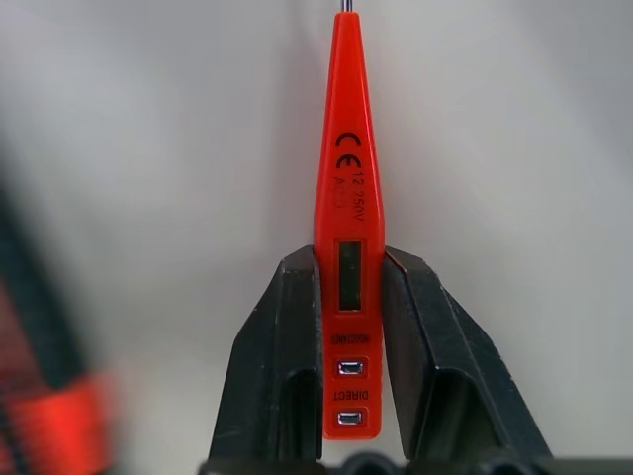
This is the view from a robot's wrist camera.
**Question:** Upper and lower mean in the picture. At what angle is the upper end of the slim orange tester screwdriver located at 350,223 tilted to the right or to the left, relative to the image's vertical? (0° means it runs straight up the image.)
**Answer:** 1 degree to the left.

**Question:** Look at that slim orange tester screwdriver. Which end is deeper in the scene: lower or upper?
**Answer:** The lower end.

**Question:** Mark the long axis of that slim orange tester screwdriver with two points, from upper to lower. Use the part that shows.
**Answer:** 345,0 and 354,439

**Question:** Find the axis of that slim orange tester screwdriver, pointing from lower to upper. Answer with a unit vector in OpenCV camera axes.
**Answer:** [-0.03, -0.99, -0.15]

